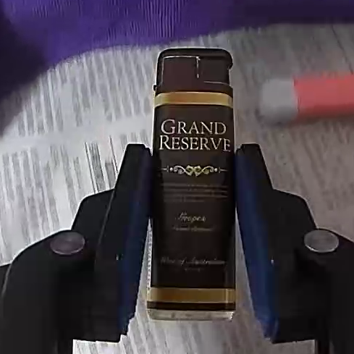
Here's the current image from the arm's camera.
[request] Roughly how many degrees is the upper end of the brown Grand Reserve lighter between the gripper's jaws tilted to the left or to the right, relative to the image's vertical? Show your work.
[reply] Ends: upper (194, 48); lower (192, 318)
Result: 0°.
